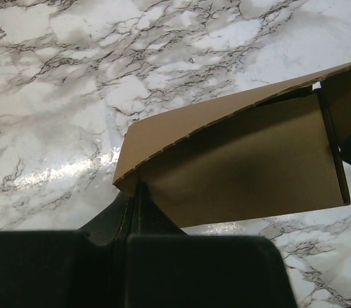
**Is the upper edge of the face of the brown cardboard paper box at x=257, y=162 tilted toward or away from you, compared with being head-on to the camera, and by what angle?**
5° toward.

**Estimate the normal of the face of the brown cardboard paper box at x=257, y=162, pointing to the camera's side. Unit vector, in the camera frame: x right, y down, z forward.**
x=-0.07, y=0.05, z=-1.00

